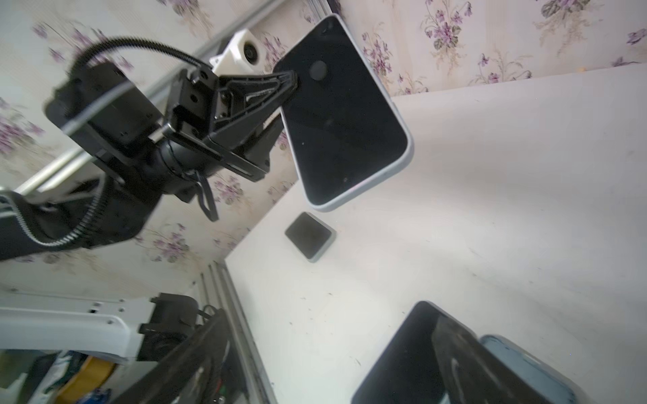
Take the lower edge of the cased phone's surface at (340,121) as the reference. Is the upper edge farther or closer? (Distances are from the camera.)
farther

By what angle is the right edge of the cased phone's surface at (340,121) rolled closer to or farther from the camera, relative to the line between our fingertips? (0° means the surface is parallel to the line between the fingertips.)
closer by 30 degrees

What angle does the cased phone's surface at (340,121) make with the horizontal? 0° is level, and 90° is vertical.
28 degrees

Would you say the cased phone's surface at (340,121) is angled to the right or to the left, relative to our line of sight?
left

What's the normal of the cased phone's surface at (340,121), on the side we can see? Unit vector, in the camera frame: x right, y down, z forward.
(-0.52, -0.26, -0.82)

